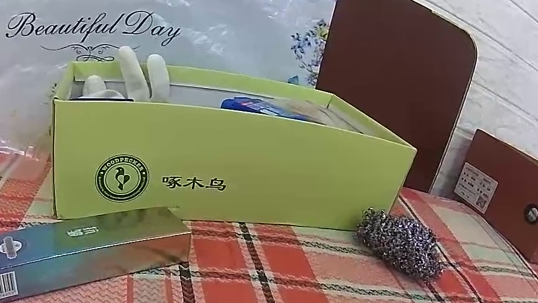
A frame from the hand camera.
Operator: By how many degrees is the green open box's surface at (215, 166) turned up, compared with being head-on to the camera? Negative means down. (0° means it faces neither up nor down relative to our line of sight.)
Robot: -26
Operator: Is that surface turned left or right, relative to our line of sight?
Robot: right
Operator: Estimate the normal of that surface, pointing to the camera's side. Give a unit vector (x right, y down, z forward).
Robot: [0.32, 0.40, -0.86]
